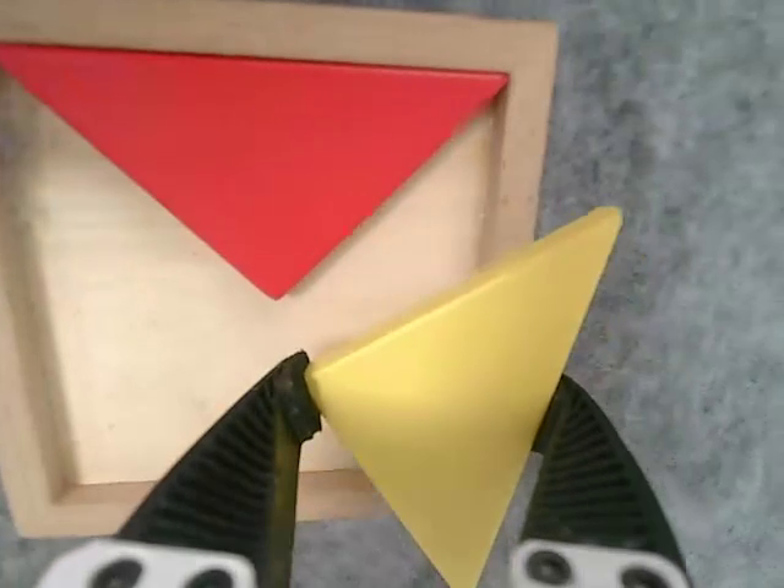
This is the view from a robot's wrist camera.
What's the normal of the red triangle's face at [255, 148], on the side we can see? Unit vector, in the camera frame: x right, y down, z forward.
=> [0.15, 0.32, -0.94]
